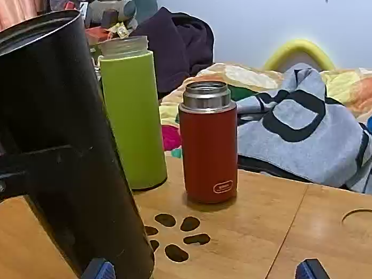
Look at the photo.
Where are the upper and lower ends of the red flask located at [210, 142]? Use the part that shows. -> [210, 80] and [210, 205]
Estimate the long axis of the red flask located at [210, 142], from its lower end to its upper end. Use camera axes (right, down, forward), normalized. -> (-0.03, -0.95, -0.32)
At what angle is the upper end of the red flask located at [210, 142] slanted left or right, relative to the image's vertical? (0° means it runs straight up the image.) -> 0 deg.
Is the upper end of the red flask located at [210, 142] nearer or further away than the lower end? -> Nearer.
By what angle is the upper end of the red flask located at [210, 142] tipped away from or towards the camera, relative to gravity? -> 3 deg away from the camera.
